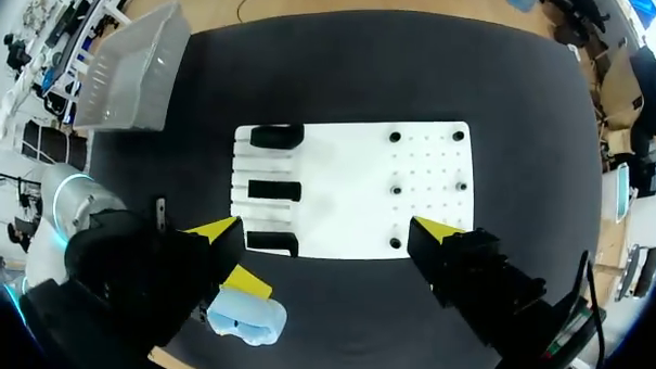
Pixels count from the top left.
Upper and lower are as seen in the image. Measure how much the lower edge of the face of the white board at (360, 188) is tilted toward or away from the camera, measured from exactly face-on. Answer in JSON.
{"direction": "none", "degrees": 0}
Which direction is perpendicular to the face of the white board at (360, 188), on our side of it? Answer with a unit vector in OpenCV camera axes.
[-0.13, -0.02, -0.99]
